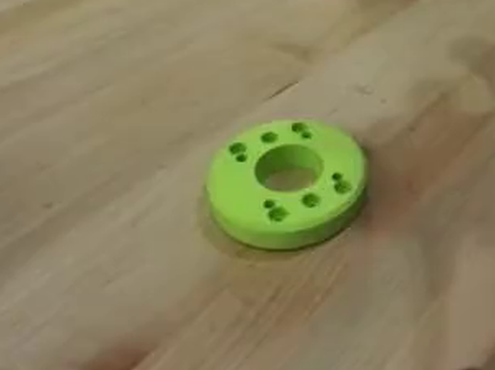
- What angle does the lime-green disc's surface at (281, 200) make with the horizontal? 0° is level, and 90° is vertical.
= 1°
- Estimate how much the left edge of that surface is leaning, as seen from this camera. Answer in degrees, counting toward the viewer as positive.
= -6
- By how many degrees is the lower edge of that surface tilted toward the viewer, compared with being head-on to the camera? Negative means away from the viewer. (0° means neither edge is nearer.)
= 40
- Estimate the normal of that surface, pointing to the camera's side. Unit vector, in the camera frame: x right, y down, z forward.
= x=-0.11, y=-0.67, z=-0.74
